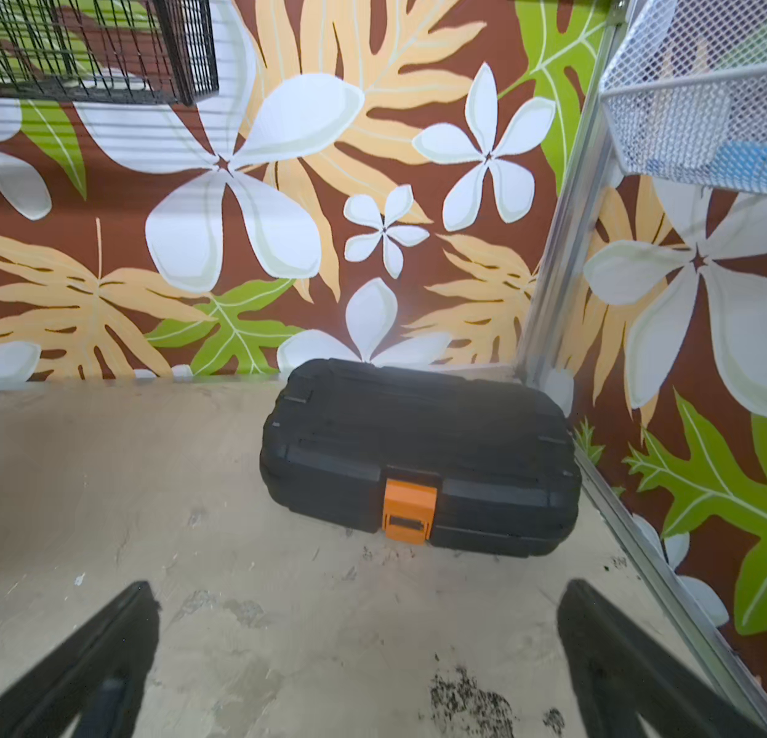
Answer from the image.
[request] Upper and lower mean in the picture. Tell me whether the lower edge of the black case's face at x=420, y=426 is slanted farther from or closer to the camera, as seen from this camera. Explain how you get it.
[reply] Normal (right, down, forward): x=0.06, y=-0.83, z=-0.55
Result: Closer
